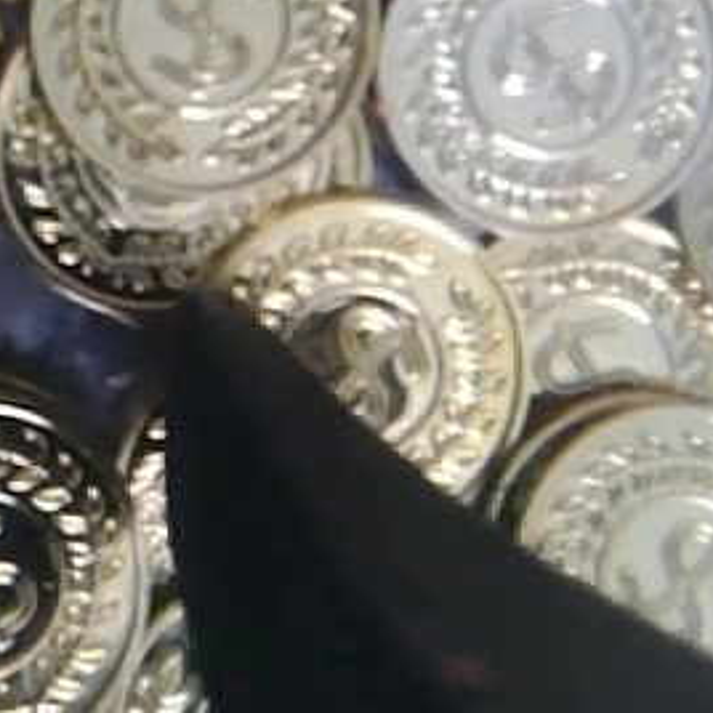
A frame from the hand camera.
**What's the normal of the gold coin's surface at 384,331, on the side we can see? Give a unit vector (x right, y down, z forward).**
[0.36, 0.23, -0.90]

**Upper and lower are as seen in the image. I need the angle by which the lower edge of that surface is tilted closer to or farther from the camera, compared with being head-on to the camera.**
13 degrees farther from the camera

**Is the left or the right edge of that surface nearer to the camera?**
the left edge

